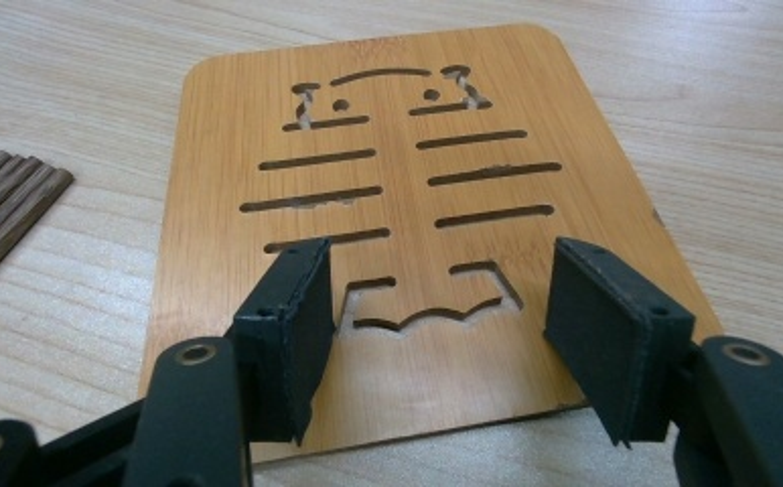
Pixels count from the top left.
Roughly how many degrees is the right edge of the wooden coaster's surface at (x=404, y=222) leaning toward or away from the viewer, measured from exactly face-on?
0 degrees
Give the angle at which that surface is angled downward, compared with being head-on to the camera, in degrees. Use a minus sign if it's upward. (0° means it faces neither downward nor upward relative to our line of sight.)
-33
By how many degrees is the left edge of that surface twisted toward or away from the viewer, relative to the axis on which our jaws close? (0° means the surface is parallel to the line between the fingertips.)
1 degree away from the viewer
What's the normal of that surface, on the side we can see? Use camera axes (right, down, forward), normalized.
x=-0.03, y=-0.51, z=-0.86
